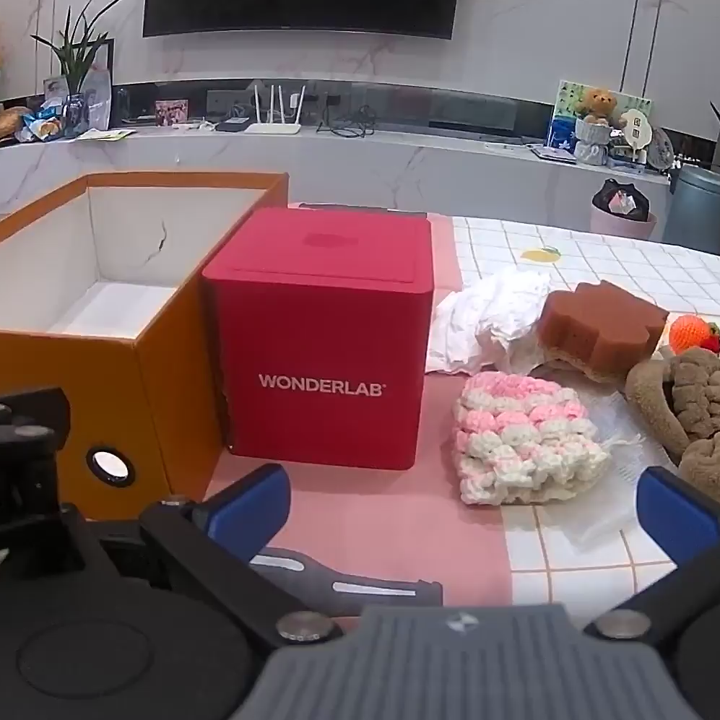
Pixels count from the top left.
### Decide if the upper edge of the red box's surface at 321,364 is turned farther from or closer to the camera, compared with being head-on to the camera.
closer to the camera

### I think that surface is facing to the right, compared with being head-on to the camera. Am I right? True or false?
false

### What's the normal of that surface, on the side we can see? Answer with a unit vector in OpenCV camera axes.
[-0.08, 0.55, -0.83]

